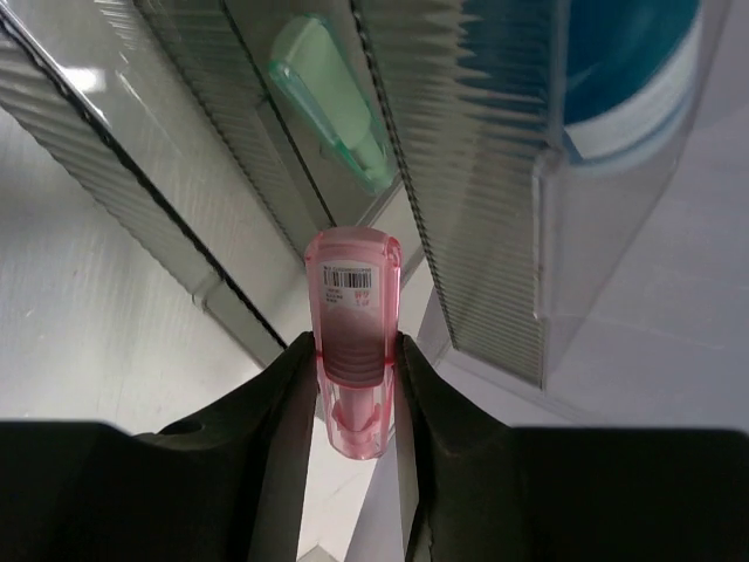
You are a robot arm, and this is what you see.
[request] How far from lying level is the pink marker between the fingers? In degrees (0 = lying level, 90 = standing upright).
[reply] 2°
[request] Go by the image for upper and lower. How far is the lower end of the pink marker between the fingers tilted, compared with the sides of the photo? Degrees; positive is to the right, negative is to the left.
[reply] 2
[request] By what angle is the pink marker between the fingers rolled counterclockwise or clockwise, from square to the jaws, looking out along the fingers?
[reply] counterclockwise by 1°
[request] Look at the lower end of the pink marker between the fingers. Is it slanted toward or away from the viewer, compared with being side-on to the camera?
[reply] away from the viewer
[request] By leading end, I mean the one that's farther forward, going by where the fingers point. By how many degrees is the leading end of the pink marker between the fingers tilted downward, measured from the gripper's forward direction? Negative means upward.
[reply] -71
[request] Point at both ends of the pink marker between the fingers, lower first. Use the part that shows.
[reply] (x=361, y=458) and (x=354, y=227)
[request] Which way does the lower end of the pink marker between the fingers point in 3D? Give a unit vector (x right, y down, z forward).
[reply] x=0.00, y=0.86, z=0.51
